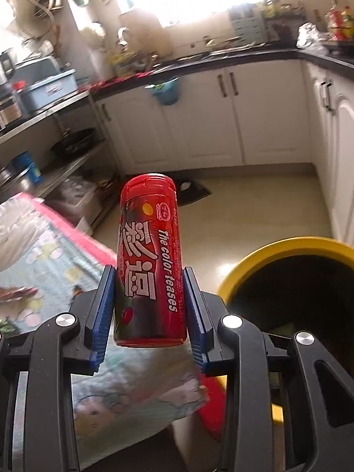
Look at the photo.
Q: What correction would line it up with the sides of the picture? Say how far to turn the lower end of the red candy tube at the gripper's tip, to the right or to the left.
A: turn it 2° to the left
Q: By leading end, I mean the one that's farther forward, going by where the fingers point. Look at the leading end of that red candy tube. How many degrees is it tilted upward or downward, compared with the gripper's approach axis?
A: 40° upward
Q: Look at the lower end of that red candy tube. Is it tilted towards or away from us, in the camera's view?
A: towards us
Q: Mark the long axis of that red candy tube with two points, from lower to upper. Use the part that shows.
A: (x=152, y=348) and (x=146, y=173)
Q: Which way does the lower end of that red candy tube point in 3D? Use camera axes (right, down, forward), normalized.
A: (0.09, 0.86, -0.49)
